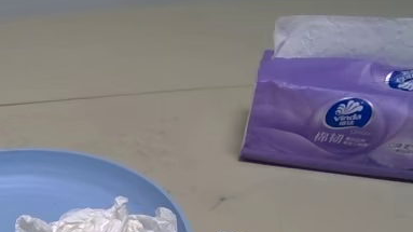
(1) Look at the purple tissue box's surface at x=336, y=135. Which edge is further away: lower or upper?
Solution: Lower
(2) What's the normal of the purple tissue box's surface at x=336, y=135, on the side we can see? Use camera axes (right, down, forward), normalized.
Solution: x=-0.18, y=0.35, z=-0.92
